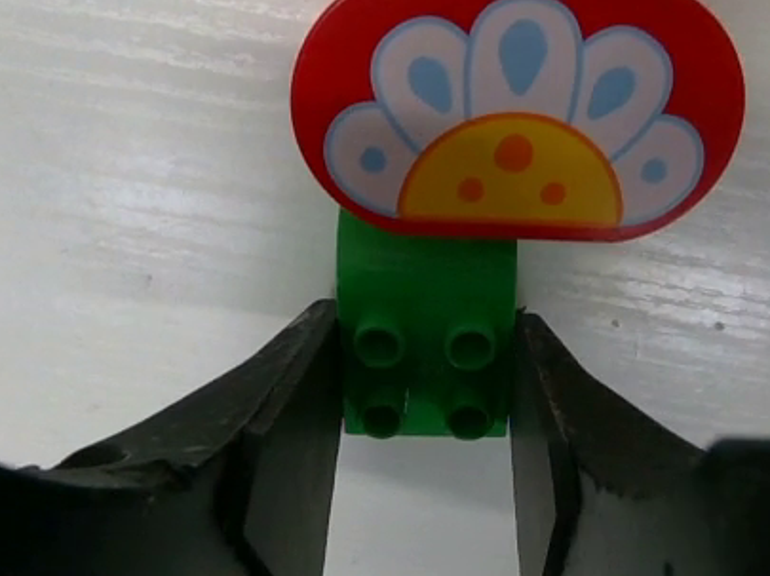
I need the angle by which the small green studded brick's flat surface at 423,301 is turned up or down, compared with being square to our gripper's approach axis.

Up by 32°.

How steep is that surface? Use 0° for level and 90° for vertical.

9°.

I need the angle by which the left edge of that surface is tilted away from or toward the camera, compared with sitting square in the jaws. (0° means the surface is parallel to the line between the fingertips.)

Away from the camera by 4°.

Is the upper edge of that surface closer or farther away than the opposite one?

Closer.

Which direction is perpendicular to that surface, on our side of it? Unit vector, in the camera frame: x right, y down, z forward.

x=-0.16, y=0.37, z=-0.92

